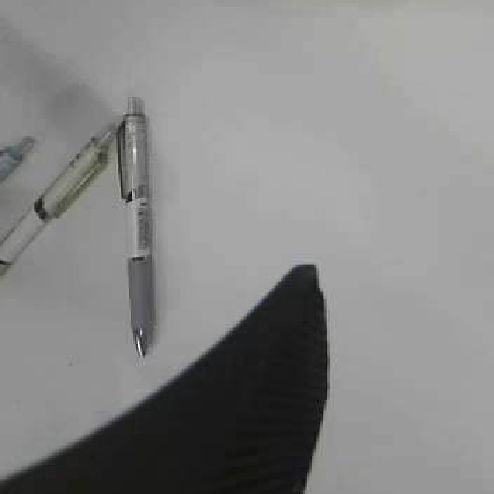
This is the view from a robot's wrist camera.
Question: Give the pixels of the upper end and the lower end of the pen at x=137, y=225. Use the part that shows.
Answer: x=127, y=97 and x=147, y=356

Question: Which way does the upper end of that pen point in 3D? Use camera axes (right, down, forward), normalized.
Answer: x=-0.11, y=-0.99, z=-0.04

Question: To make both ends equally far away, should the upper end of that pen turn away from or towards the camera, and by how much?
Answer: 0 degrees

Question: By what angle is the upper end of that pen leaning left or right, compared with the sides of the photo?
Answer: left by 4 degrees

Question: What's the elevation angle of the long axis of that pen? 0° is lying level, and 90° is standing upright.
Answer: 2 degrees

